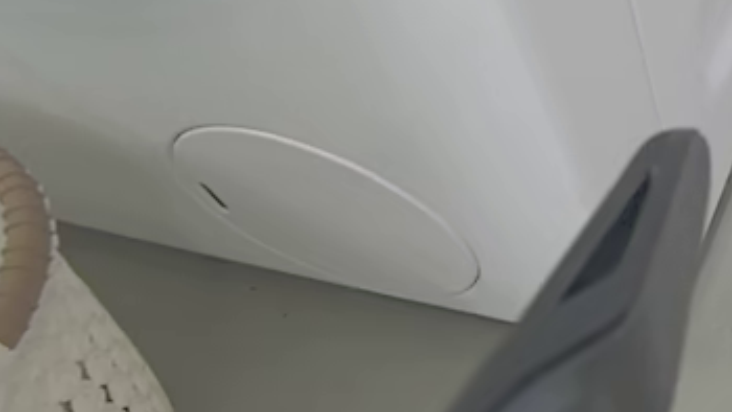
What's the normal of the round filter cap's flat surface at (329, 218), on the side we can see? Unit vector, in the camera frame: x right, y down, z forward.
x=-0.45, y=0.82, z=-0.36

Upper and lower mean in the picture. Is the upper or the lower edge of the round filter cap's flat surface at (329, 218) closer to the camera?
The upper edge

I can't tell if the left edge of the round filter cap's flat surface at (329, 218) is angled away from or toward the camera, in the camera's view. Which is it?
Away from the camera

